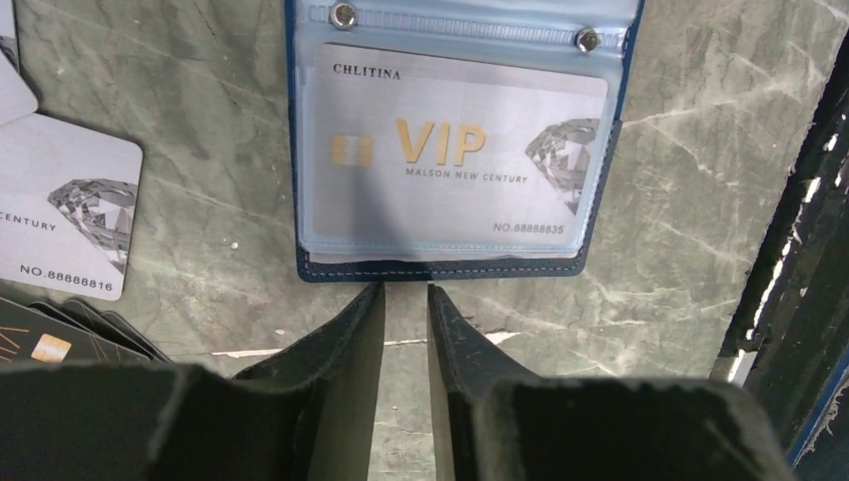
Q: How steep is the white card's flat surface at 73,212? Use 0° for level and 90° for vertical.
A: 1 degree.
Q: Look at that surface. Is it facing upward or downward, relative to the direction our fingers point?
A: Up.
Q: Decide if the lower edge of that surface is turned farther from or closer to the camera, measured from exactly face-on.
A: Farther.
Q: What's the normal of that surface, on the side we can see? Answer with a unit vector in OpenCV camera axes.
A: (0.17, 0.41, -0.90)
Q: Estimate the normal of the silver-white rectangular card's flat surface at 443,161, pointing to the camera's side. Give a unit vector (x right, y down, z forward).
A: (0.17, 0.39, -0.90)
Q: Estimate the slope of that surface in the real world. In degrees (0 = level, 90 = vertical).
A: 0 degrees.
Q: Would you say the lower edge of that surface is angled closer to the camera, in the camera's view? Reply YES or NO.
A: NO
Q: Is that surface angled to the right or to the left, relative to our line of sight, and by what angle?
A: Right by 12 degrees.
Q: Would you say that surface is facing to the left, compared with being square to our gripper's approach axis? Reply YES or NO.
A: NO
